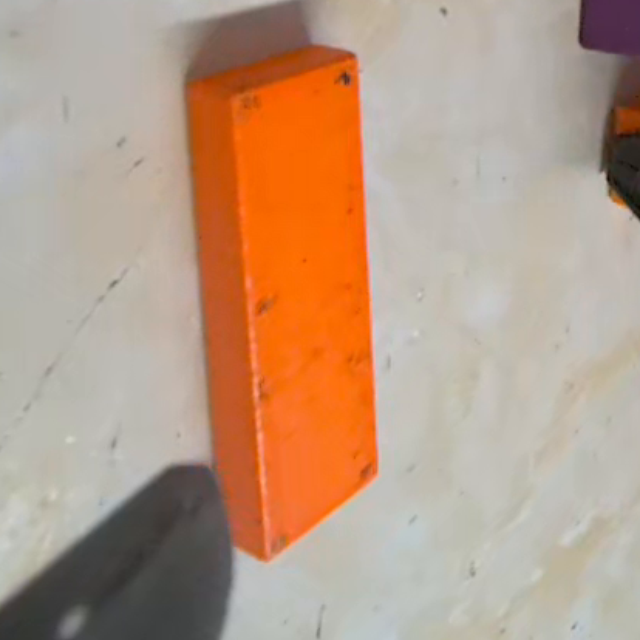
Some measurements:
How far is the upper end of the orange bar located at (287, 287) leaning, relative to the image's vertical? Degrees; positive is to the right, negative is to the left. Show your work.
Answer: Ends: upper (274, 51); lower (302, 549)
Result: -3
